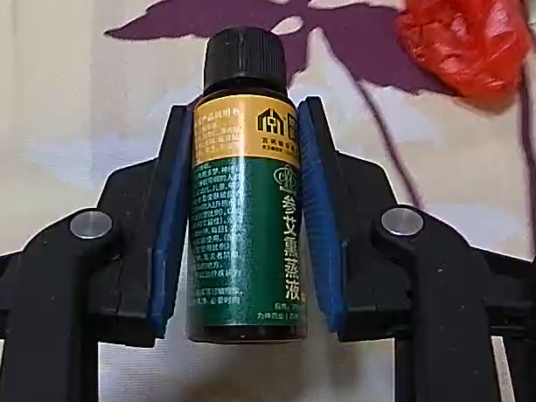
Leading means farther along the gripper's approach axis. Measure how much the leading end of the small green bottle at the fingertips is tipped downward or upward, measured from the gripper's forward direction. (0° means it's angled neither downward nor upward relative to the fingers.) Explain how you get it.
Ends: upper x=244, y=27; lower x=248, y=342
Axis, lower to upper (right, down, forward): (-0.03, -0.97, 0.22)
Fingers: (-0.05, -0.62, 0.79)
Result: 39 degrees up

